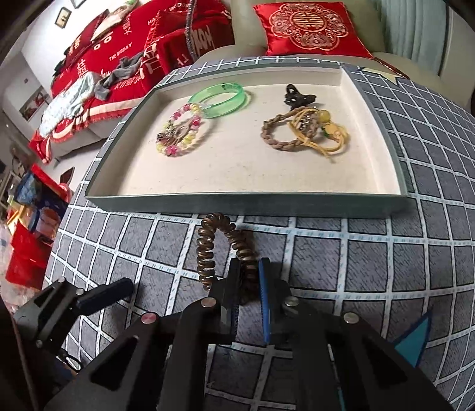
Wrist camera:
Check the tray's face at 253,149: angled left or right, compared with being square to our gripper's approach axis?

Left.

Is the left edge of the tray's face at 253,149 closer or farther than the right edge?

Farther.

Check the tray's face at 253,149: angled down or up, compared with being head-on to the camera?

Up.

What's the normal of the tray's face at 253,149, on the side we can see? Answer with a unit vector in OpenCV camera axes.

(-0.23, -0.46, -0.86)

